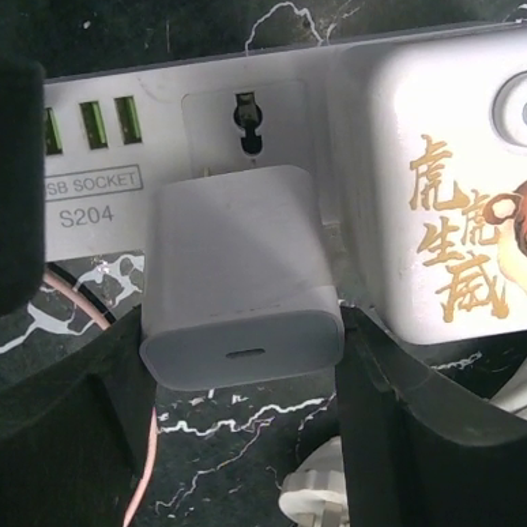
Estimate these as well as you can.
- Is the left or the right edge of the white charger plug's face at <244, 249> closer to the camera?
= the right edge
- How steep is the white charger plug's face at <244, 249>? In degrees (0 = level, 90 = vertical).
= 63 degrees
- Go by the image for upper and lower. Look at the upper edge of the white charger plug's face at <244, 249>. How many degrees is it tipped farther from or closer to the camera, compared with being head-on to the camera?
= 42 degrees farther from the camera
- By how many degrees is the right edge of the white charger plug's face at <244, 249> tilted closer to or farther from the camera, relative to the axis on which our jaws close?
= 5 degrees closer to the camera
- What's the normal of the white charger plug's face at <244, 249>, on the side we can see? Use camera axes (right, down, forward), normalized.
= [-0.10, -0.65, -0.75]
